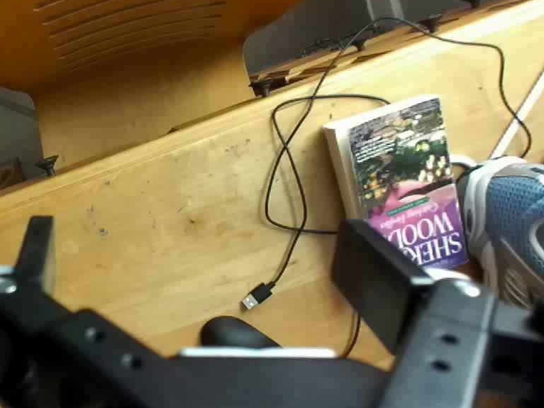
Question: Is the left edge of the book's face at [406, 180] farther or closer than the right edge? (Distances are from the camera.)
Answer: Closer.

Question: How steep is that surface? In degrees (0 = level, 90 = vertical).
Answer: 10 degrees.

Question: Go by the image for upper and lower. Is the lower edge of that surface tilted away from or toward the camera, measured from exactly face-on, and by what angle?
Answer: Away by 10 degrees.

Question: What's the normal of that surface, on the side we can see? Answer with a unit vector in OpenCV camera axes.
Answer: [0.48, 0.18, -0.86]

